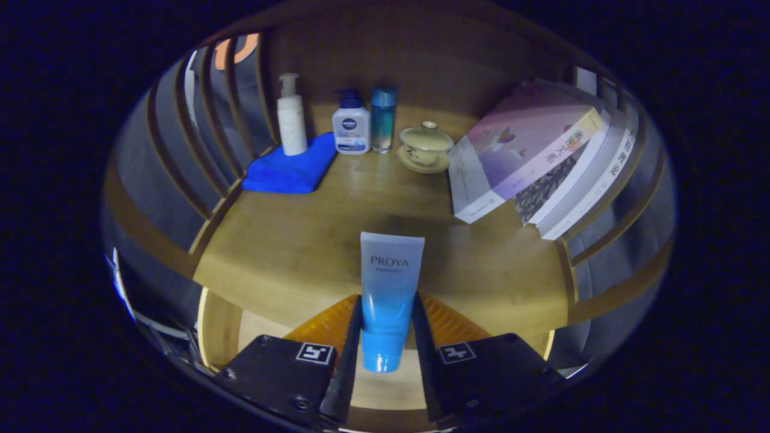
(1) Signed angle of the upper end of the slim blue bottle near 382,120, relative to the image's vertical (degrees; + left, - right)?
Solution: -2
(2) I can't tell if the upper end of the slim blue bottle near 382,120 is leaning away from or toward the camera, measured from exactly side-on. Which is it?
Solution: Toward.
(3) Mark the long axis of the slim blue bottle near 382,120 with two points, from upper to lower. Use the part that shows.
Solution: 384,87 and 381,153
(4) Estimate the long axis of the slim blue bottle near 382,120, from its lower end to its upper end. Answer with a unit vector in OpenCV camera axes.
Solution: (0.03, -0.50, -0.87)
